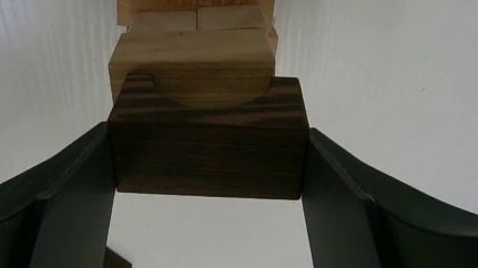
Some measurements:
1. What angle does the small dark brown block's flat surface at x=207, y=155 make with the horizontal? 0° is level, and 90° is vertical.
5 deg.
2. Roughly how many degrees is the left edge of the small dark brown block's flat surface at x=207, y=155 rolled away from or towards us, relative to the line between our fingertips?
Away from us by 3 deg.
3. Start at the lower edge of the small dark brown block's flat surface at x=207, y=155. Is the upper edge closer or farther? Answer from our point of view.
Closer.
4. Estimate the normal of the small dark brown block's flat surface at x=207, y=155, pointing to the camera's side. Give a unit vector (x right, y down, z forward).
[0.00, 0.54, -0.84]
